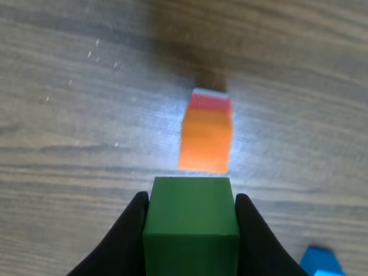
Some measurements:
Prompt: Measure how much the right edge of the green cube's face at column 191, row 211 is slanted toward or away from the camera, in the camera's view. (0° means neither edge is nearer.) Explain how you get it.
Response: Normal (right, down, forward): [0.00, -0.87, -0.50]
Result: 1 deg away

